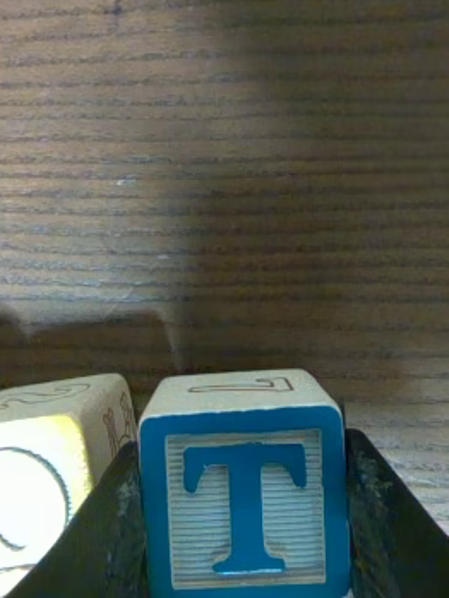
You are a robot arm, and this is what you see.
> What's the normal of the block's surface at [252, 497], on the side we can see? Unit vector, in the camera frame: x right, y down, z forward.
(0.04, -0.05, -1.00)
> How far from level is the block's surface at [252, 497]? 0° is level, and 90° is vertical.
11°.
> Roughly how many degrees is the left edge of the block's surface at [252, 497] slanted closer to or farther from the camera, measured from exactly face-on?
Closer by 5°.
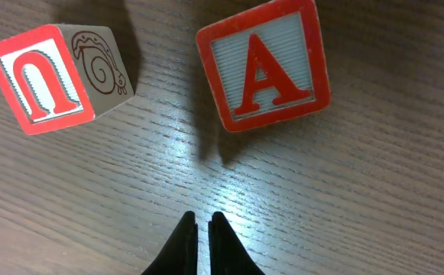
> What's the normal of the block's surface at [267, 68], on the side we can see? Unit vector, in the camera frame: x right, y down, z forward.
(-0.11, 0.37, -0.92)
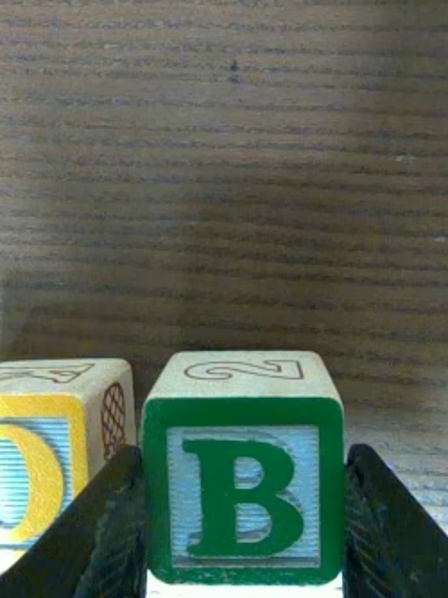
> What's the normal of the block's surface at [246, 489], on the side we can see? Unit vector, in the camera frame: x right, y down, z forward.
(-0.08, 0.00, -1.00)
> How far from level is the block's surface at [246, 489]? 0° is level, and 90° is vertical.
5°.
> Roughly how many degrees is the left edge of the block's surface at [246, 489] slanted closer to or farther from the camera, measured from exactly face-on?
Farther by 2°.
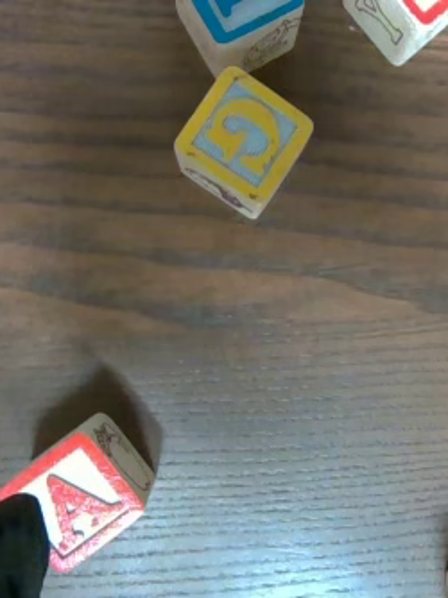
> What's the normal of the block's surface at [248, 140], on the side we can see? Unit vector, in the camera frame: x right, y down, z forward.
(0.01, 0.01, -1.00)
